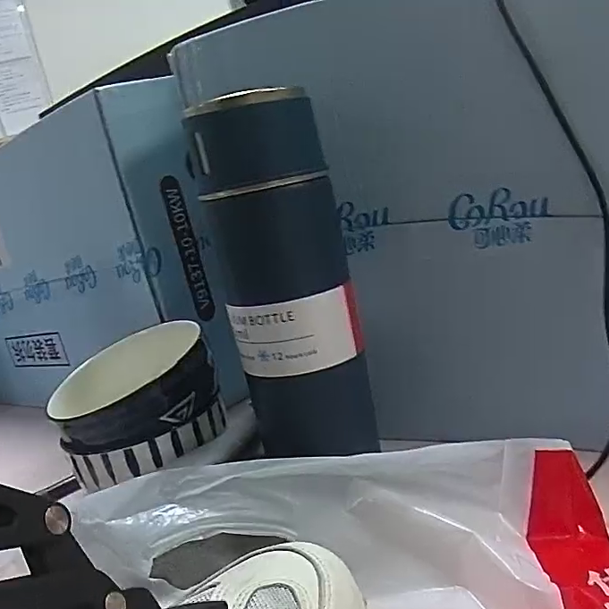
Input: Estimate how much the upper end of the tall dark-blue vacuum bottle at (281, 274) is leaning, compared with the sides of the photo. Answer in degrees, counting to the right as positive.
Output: -12
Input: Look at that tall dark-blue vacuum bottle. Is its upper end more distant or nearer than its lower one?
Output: nearer
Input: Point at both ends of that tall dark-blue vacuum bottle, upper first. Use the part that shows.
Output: (239, 92) and (320, 461)
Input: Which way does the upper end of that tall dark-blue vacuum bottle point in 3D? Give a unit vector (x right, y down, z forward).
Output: [-0.19, -0.96, -0.21]
